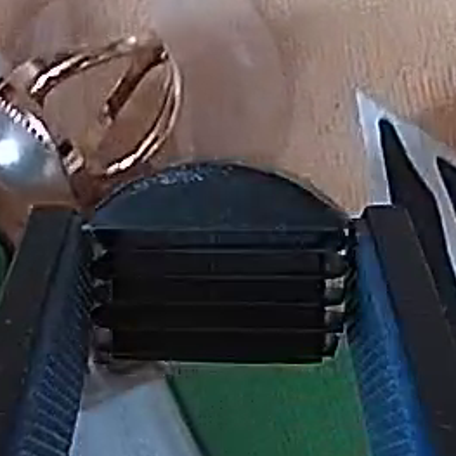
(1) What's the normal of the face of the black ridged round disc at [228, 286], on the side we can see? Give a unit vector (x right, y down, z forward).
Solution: x=-0.13, y=0.44, z=-0.89
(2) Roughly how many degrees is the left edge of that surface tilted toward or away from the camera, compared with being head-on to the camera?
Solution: away by 9°
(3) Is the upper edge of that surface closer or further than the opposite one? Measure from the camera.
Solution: closer
